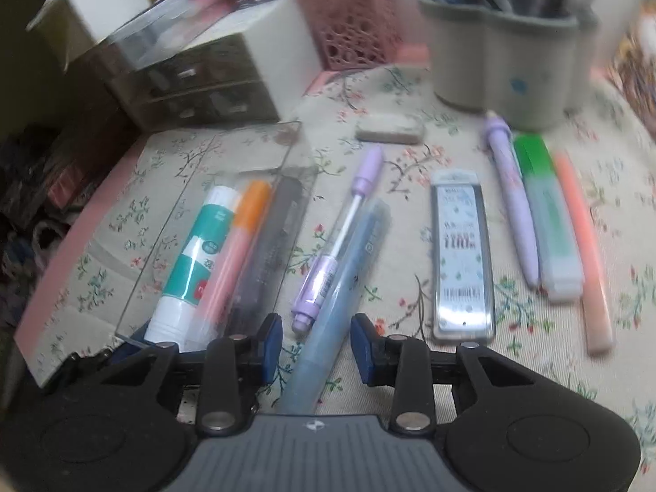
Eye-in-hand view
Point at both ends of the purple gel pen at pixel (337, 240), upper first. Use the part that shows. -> (379, 146) and (294, 333)
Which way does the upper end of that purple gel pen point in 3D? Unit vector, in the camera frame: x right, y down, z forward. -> (0.38, -0.80, 0.46)
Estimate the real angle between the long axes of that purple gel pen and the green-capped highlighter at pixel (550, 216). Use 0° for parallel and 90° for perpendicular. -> 11 deg.
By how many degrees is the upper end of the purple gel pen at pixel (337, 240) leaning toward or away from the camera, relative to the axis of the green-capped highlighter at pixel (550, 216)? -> 3 deg toward.
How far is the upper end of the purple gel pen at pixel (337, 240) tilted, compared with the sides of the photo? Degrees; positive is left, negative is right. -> -25
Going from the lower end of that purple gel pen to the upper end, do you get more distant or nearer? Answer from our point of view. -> More distant.
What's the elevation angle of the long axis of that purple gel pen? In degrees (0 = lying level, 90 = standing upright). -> 4 deg.
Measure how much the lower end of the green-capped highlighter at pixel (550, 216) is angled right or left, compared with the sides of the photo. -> 13 deg right.
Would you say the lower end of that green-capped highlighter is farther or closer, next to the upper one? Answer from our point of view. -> Closer.
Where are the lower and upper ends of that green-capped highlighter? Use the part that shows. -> (565, 301) and (526, 134)
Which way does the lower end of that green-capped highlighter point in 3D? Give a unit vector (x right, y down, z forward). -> (-0.19, 0.84, -0.51)
